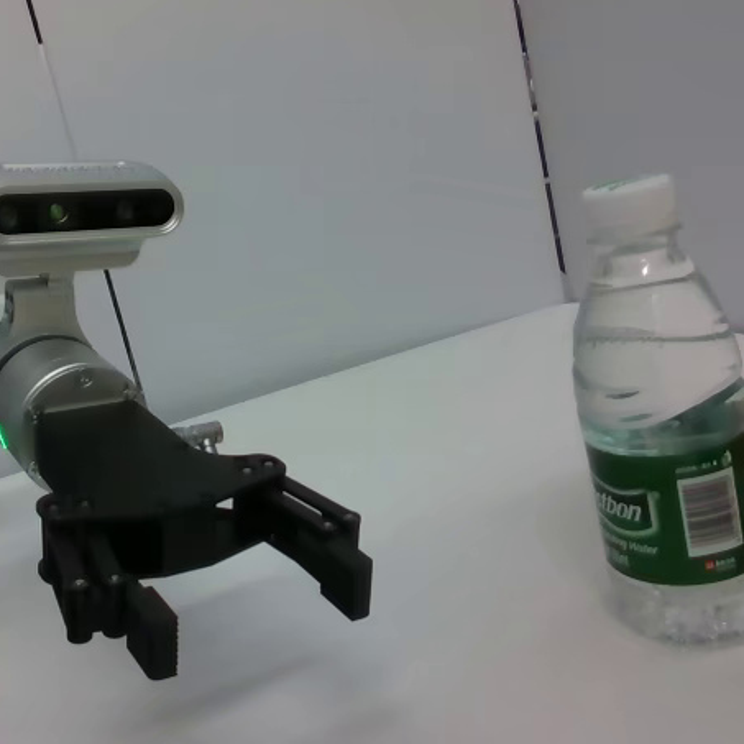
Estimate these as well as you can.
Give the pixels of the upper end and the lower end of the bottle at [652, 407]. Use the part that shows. [628, 179] and [678, 644]
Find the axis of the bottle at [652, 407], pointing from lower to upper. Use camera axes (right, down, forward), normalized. (-0.13, -0.98, -0.15)
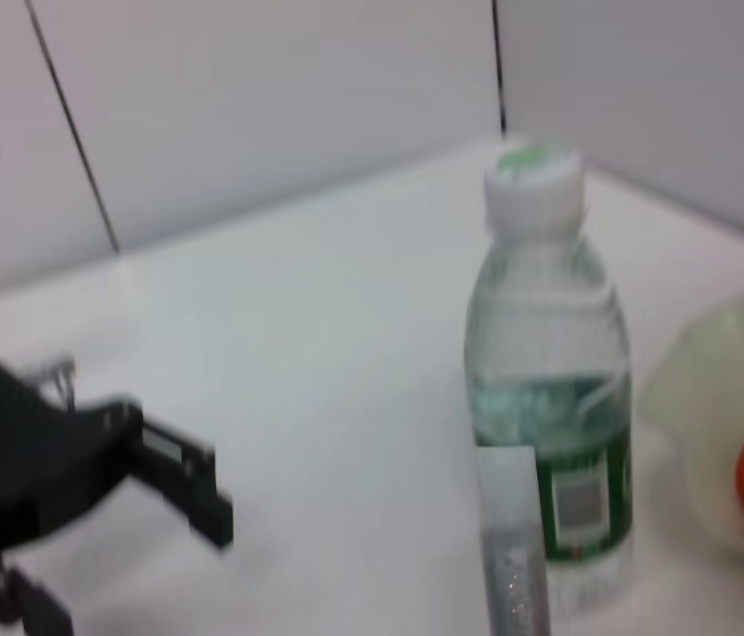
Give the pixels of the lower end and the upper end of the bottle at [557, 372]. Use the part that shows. [601, 613] and [518, 147]
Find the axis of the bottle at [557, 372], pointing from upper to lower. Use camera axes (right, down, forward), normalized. (0.23, 0.92, 0.32)
